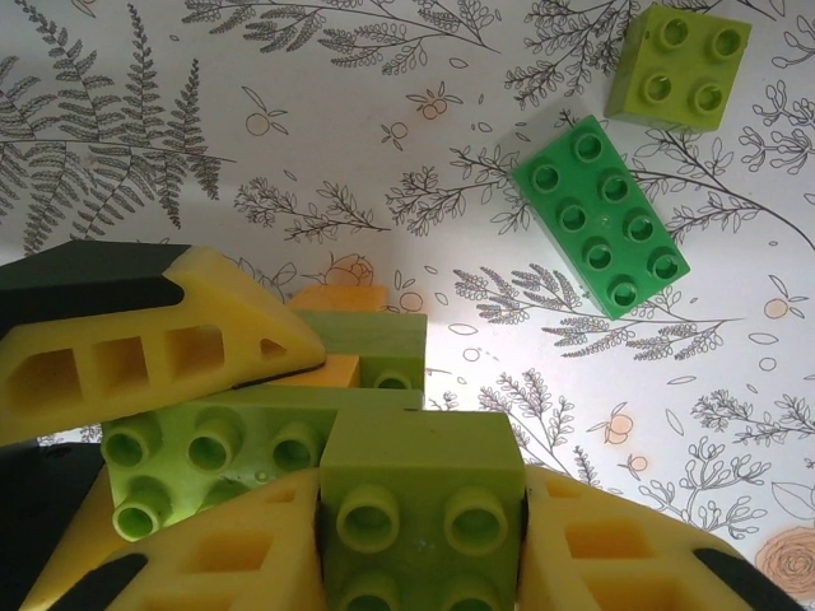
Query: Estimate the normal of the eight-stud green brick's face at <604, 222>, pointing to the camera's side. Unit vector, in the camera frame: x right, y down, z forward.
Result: x=-0.05, y=0.23, z=-0.97
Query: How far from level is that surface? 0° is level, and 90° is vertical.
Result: 1°
